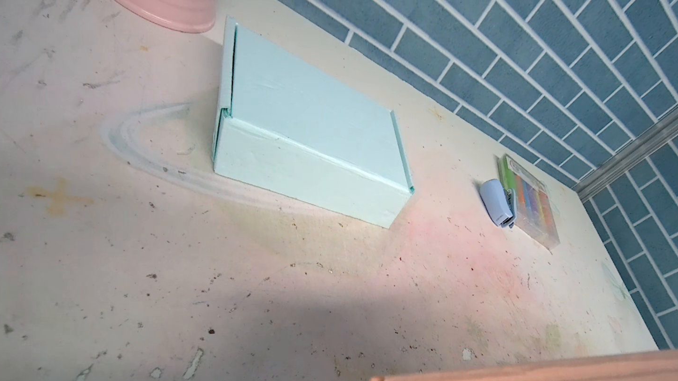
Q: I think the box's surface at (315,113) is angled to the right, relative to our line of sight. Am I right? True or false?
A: True.
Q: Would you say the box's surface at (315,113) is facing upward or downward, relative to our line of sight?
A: Upward.
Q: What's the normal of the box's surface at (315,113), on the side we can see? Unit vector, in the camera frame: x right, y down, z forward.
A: [0.45, -0.65, -0.61]
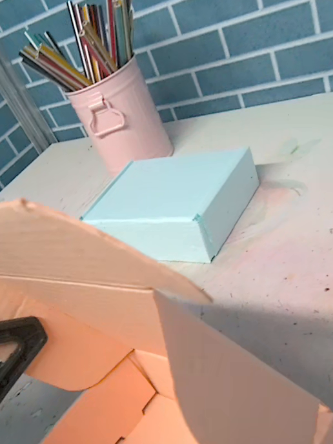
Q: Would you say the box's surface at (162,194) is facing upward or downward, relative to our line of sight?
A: Upward.
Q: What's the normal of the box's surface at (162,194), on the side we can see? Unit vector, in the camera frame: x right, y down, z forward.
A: [-0.40, -0.78, -0.48]
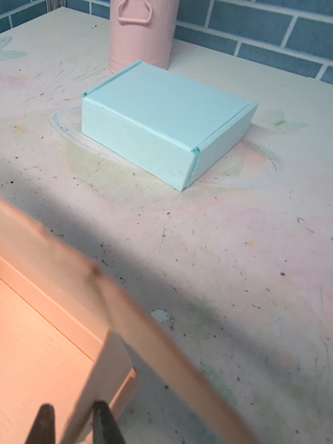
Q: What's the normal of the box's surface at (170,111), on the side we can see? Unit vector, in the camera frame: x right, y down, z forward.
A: [0.18, -0.65, -0.74]
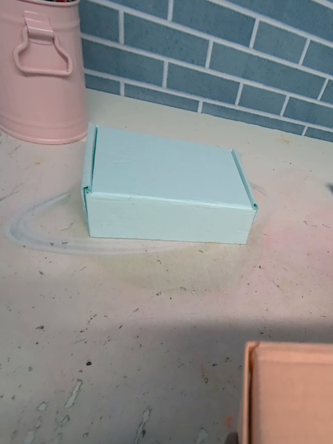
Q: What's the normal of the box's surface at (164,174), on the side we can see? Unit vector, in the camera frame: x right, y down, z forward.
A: [0.11, -0.75, -0.65]
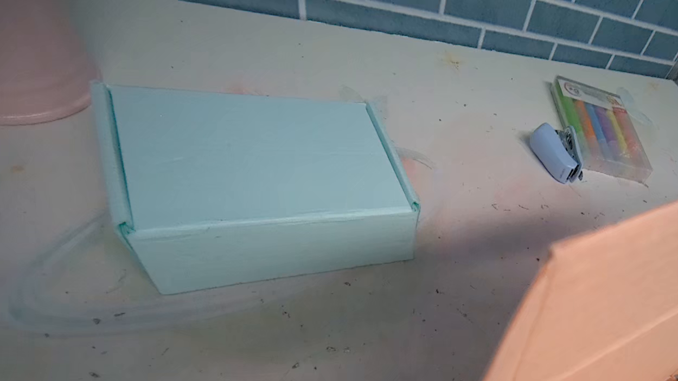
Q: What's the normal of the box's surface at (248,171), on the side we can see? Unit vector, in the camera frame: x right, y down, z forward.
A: [0.04, -0.74, -0.67]
